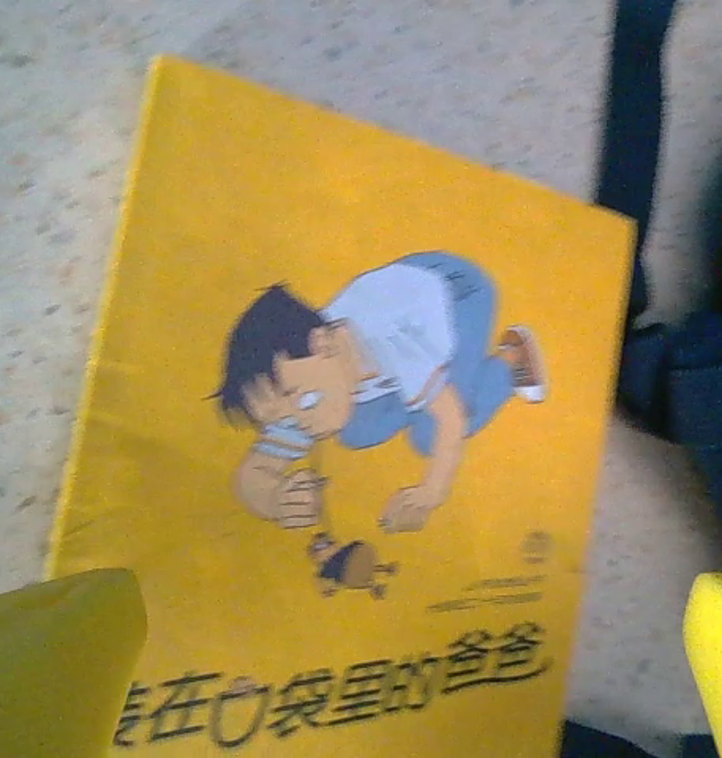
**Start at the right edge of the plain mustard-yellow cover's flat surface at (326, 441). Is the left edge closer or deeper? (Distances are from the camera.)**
Closer.

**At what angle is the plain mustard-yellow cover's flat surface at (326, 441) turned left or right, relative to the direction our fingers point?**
Right by 26°.

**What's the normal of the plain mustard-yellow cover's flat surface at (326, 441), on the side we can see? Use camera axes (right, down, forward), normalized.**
(0.32, -0.01, -0.95)

